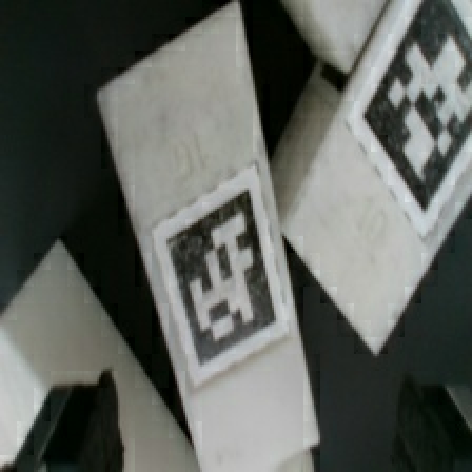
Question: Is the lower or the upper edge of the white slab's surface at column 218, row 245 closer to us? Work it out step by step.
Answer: Normal (right, down, forward): [0.02, 0.35, -0.94]
Result: Upper

